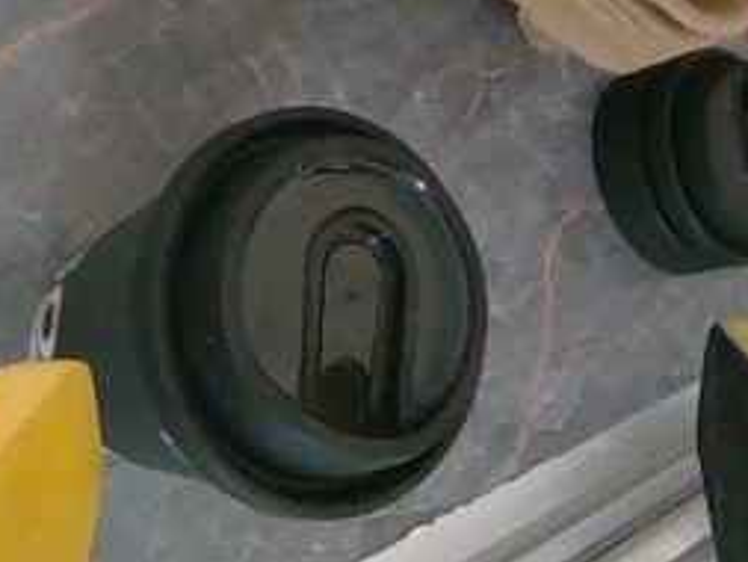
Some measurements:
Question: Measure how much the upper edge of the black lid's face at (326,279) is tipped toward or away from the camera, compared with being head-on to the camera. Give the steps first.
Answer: Normal (right, down, forward): (0.61, -0.14, -0.78)
Result: Away by 10°

